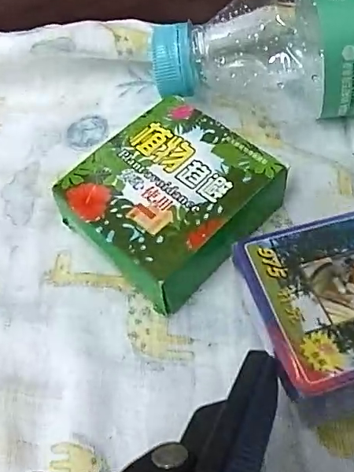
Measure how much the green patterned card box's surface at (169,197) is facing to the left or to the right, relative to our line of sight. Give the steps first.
Normal (right, down, forward): (-0.14, -0.55, -0.82)
Result: To the left by 11°.
